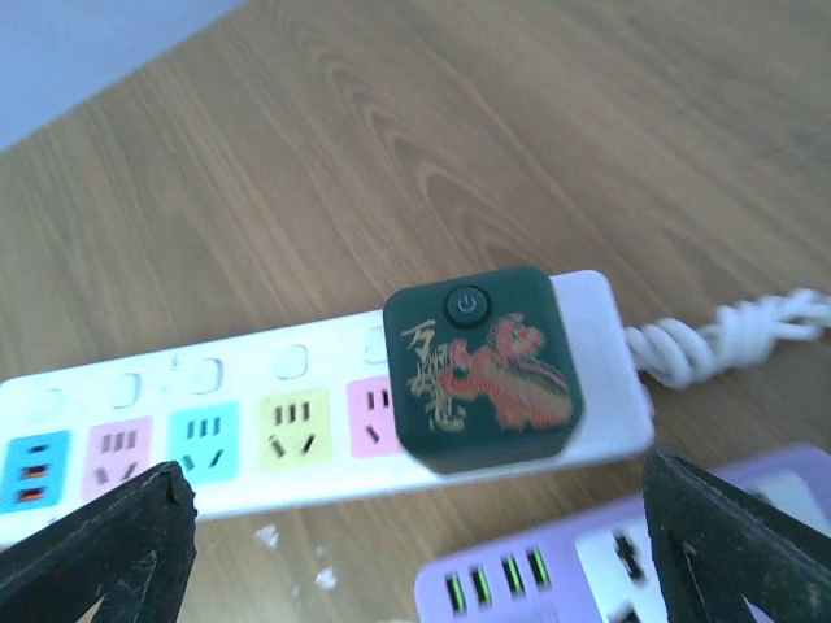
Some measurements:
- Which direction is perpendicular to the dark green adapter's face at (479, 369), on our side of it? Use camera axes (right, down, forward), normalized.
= (-0.19, -0.39, -0.90)
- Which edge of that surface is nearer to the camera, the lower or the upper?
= Lower.
